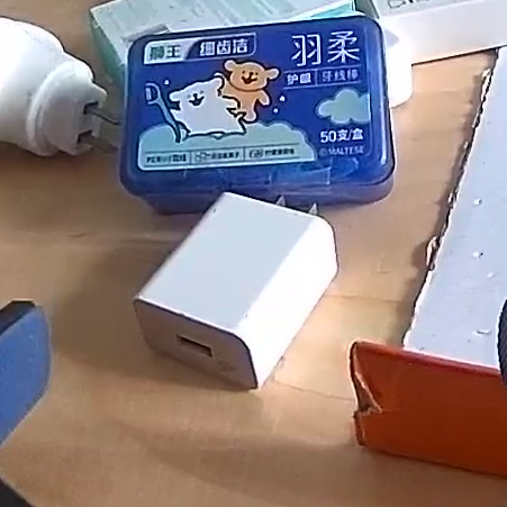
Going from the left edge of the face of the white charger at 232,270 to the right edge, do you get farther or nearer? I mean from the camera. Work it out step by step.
Normal (right, down, forward): [-0.14, -0.70, -0.70]
Result: Nearer
